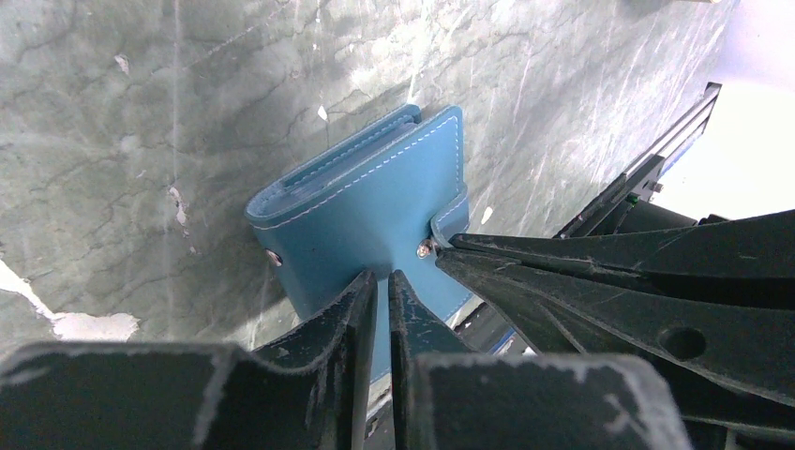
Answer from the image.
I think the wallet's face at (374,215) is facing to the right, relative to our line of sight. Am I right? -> Yes.
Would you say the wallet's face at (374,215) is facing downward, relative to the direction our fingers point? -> No.
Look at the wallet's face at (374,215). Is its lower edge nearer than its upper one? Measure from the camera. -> No.
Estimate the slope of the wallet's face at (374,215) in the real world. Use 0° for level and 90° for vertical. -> 3°.
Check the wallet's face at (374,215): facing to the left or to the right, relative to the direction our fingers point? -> To the right.
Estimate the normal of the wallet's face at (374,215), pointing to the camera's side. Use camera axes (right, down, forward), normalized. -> (0.64, 0.42, -0.64)
